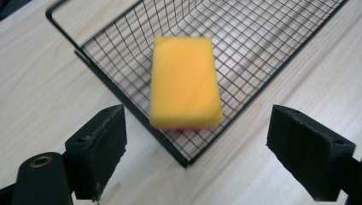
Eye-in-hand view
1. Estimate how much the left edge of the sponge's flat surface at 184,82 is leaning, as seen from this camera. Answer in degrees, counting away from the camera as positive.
-4
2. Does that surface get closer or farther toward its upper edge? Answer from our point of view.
Farther
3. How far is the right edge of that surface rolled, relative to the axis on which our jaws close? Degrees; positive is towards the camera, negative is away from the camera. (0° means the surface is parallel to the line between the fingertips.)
-2
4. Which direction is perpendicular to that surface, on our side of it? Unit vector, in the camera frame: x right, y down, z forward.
x=0.04, y=-0.45, z=-0.89
